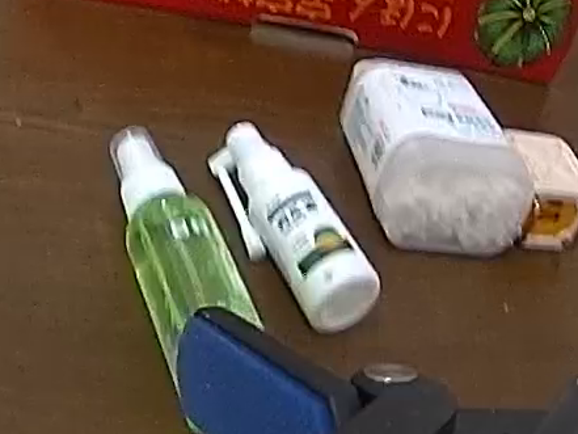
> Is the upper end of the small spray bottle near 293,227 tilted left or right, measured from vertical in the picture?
Left
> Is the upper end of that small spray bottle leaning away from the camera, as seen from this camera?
Yes
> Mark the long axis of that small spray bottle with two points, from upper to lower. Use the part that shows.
225,134 and 358,322
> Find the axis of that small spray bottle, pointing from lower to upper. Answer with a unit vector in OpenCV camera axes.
(-0.45, -0.60, 0.66)
